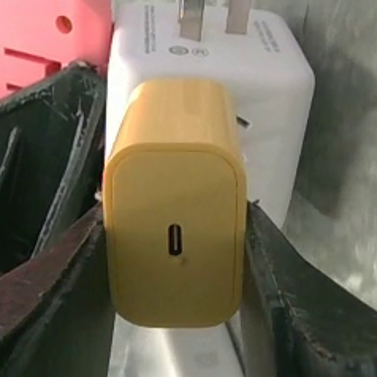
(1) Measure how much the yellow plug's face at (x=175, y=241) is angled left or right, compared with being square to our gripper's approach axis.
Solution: left by 2 deg
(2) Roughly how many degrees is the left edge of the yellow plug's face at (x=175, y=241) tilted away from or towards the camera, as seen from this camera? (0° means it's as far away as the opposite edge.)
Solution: away by 5 deg
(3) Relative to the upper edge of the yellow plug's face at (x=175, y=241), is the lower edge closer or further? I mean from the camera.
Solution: further
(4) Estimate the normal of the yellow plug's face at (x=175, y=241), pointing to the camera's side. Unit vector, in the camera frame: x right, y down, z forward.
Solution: [-0.06, 0.38, -0.92]
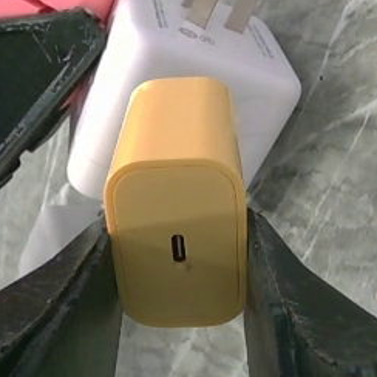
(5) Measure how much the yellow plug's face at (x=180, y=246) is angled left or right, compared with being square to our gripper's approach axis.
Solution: right by 1 deg
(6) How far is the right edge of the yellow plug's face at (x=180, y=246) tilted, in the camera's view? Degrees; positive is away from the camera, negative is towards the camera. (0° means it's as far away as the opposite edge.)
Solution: -3
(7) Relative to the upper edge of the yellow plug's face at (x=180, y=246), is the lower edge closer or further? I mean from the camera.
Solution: further
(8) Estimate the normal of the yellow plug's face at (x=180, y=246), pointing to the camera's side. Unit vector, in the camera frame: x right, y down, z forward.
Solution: [-0.02, 0.55, -0.84]
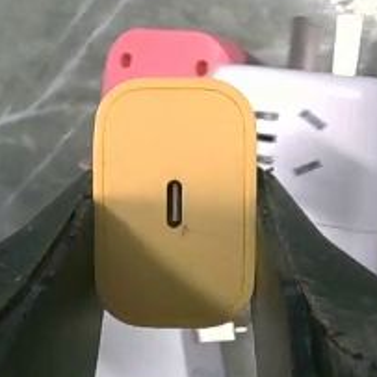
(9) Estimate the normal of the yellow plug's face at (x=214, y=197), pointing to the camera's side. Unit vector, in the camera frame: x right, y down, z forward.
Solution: [-0.04, 0.18, -0.98]
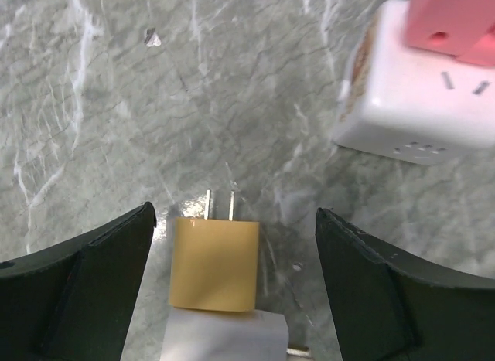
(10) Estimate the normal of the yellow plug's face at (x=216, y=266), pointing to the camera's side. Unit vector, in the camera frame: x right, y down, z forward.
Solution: [0.01, -0.11, -0.99]
